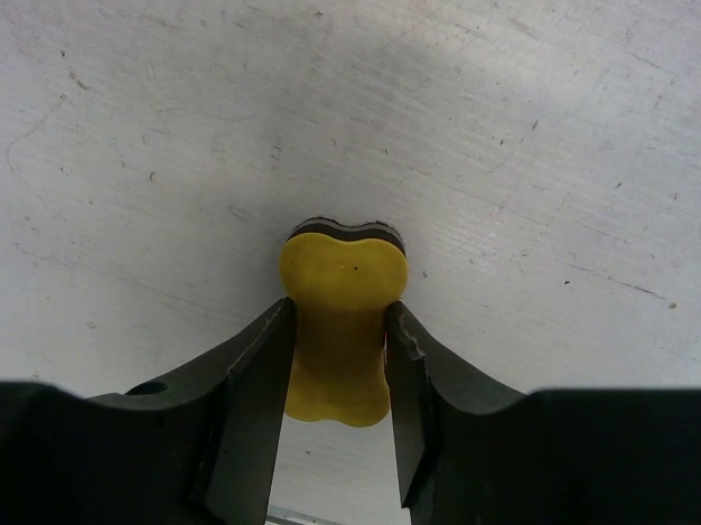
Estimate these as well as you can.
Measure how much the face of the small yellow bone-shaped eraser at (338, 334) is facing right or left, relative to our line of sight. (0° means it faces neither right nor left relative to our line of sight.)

Left by 6°.

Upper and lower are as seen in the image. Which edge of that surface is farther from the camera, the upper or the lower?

Lower.

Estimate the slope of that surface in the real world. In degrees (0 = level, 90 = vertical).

4°.

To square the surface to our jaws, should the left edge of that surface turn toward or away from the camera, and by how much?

Turn it toward the camera by 3°.

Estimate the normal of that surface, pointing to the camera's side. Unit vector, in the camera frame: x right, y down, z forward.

(-0.07, 0.34, -0.94)

